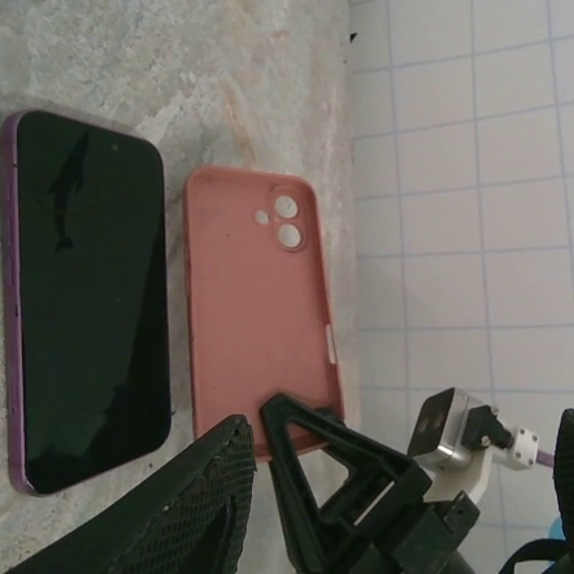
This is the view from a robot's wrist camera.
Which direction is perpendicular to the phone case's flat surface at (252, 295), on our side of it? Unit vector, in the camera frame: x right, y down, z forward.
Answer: (0.37, -0.24, -0.90)
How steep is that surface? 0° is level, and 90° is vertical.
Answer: 37°.
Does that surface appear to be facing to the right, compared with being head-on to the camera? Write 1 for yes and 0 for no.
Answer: 1
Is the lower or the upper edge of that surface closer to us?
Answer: Lower.
